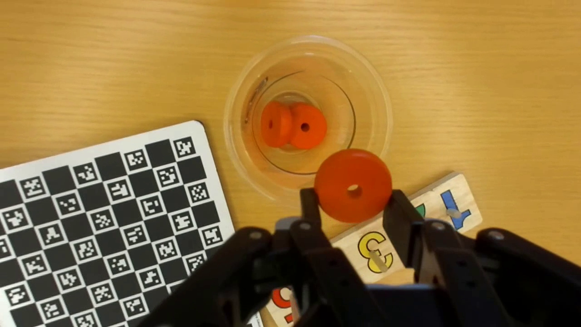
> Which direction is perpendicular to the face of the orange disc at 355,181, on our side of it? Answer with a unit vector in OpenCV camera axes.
x=-0.09, y=0.08, z=-0.99
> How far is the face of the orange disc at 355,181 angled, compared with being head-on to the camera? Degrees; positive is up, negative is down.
-8
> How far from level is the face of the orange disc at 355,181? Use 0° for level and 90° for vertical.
11°
